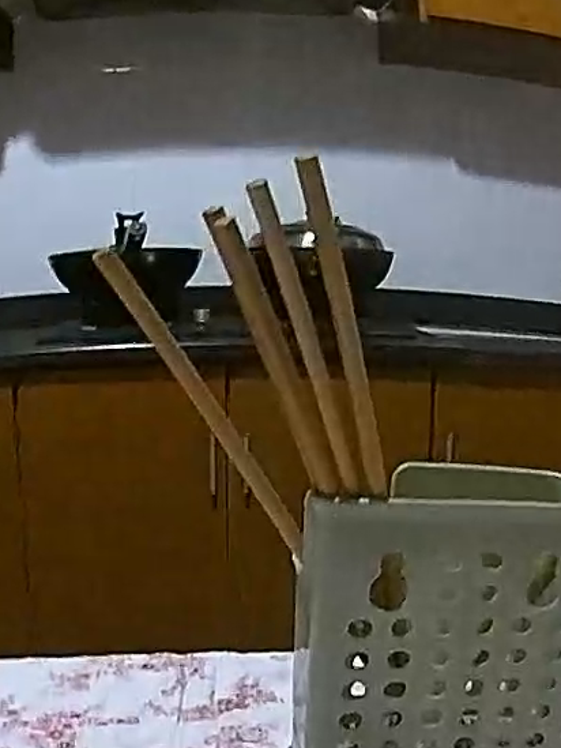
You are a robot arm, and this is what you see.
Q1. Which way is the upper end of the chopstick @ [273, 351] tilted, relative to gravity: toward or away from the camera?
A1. toward

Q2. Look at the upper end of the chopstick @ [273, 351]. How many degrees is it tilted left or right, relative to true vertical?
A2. 21° left

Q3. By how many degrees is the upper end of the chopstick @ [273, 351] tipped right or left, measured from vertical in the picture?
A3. 21° left

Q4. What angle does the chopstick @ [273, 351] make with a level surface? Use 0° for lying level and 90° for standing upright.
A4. 63°

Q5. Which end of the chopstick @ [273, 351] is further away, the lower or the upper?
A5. lower

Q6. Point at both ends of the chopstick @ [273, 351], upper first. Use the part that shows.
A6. [213, 207] and [327, 497]

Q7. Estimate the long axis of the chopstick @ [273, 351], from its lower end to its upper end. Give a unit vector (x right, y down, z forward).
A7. x=-0.32, y=-0.86, z=-0.39

